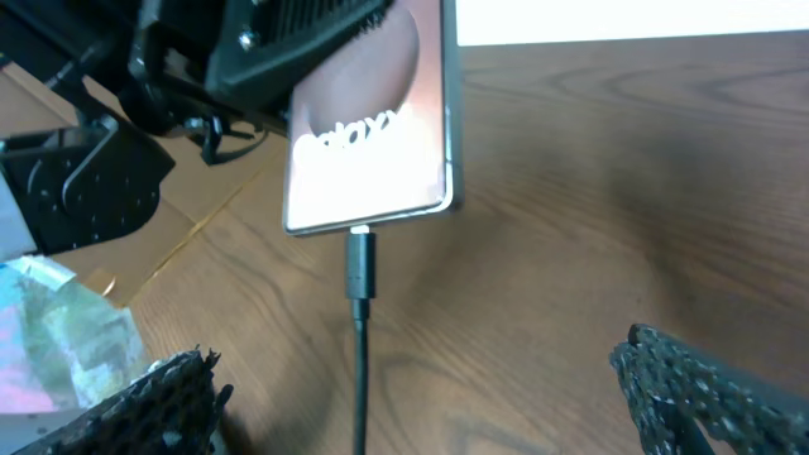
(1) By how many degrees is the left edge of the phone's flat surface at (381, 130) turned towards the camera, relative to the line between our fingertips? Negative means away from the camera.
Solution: -37
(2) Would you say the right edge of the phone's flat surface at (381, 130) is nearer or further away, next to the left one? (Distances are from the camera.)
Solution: Nearer
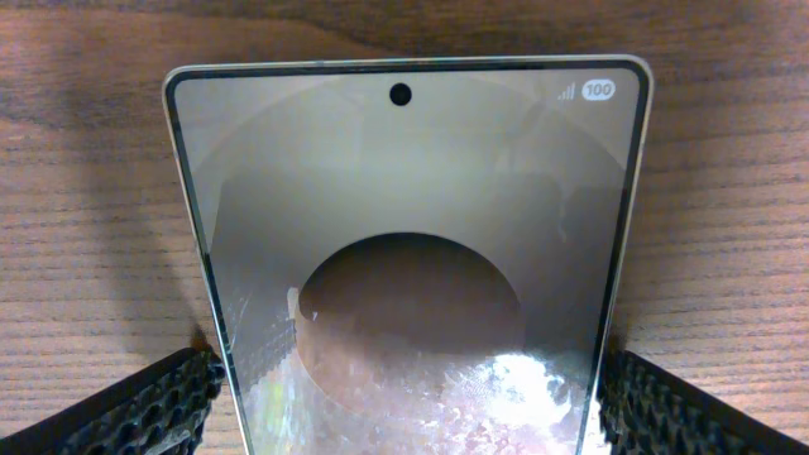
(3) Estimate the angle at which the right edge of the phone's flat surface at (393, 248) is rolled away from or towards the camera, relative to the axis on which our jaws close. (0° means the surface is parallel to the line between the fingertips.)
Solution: 0°
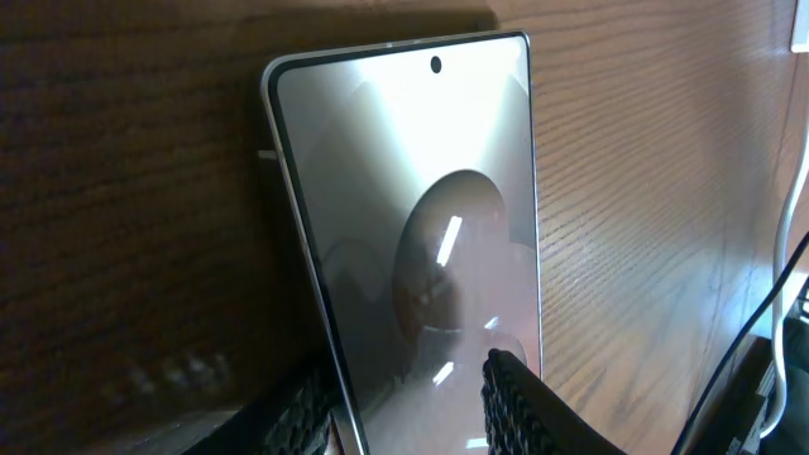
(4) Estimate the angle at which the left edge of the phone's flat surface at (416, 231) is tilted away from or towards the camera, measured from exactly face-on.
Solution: 41° towards the camera
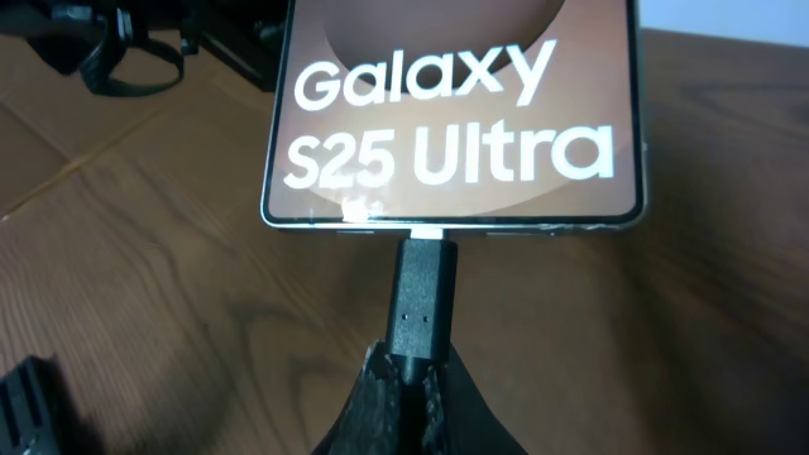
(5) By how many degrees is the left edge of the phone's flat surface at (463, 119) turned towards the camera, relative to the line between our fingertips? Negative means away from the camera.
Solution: -16
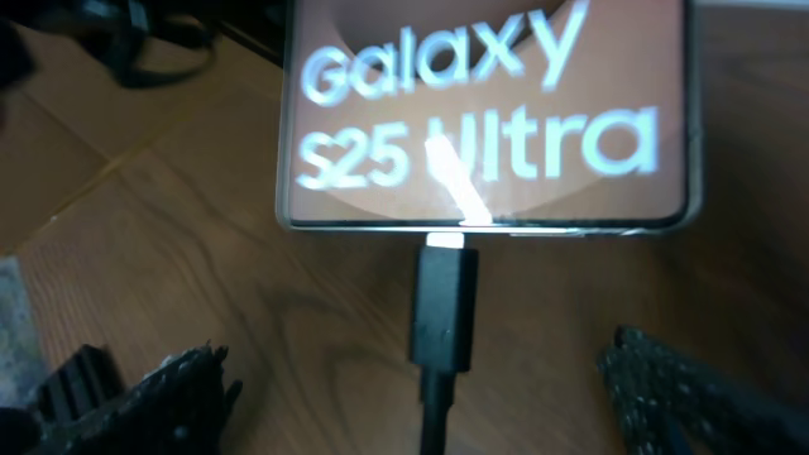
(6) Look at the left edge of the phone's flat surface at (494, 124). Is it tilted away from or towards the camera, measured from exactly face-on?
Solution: Away from the camera
